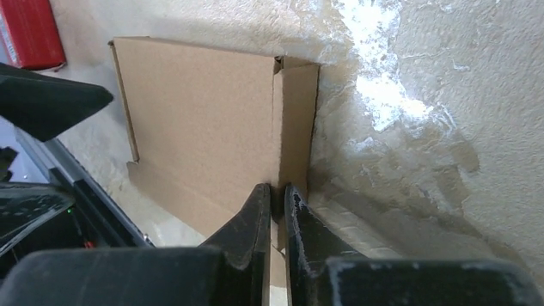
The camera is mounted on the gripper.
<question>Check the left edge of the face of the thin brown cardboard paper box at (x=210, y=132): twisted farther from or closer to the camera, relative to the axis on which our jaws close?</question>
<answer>farther from the camera</answer>
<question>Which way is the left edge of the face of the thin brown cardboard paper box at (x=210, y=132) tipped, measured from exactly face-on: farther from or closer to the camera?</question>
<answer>farther from the camera</answer>
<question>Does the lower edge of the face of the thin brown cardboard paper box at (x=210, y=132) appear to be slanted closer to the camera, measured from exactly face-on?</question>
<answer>nope</answer>
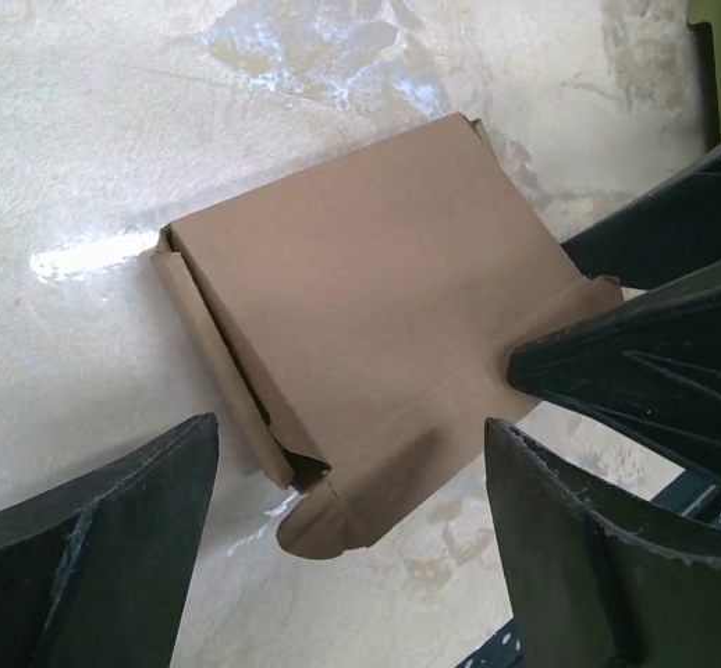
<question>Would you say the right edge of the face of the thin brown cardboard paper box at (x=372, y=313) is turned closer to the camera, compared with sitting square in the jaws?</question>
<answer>nope</answer>
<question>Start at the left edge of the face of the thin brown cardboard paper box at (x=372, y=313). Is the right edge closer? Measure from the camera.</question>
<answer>nope</answer>
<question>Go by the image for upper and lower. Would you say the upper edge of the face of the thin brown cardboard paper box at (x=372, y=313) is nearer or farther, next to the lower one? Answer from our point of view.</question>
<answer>farther</answer>
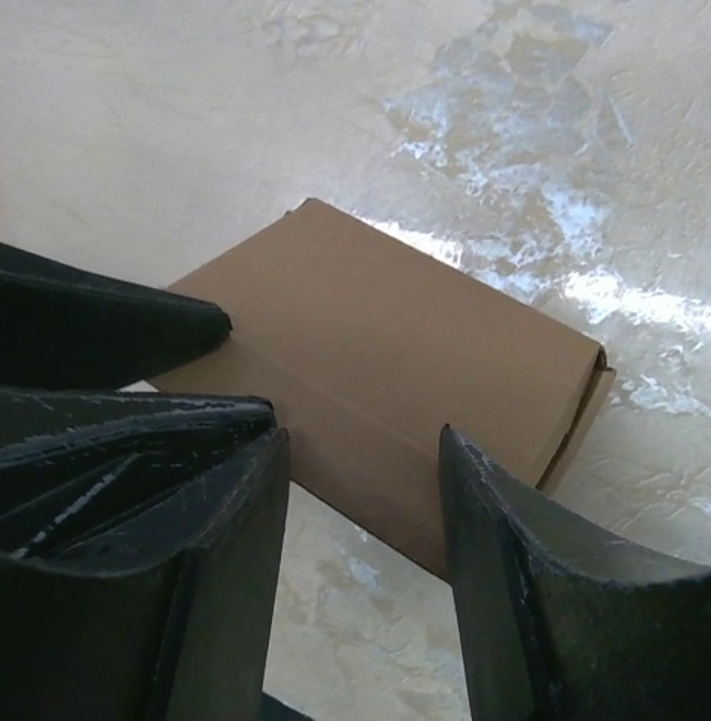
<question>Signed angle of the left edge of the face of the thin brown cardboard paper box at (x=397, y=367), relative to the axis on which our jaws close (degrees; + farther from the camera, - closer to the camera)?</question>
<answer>-8</answer>
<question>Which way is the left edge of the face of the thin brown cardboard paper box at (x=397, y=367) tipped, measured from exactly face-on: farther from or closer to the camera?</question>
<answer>closer to the camera</answer>
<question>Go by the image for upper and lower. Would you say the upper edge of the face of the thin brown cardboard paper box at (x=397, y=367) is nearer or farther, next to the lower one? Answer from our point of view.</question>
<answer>farther</answer>
